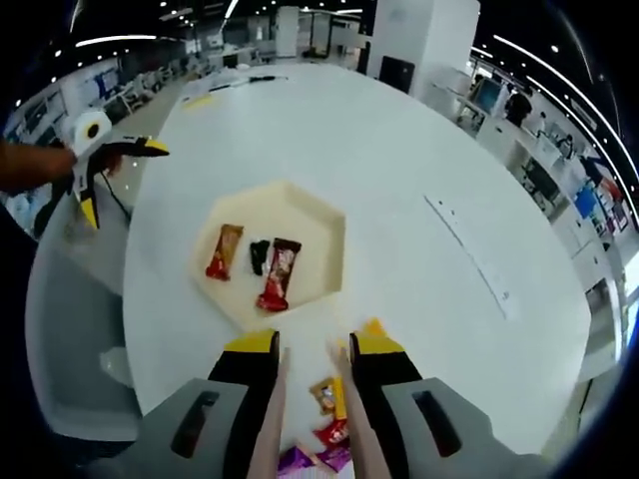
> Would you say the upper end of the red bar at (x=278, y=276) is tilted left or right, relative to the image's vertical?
Right.
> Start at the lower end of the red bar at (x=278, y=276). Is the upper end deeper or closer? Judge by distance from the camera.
Deeper.
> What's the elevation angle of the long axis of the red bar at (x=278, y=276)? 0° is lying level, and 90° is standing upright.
2°.
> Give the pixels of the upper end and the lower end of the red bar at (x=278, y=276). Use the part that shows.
(x=288, y=240) and (x=270, y=312)
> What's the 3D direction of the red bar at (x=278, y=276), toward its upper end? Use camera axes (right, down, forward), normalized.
(0.15, -0.83, 0.55)
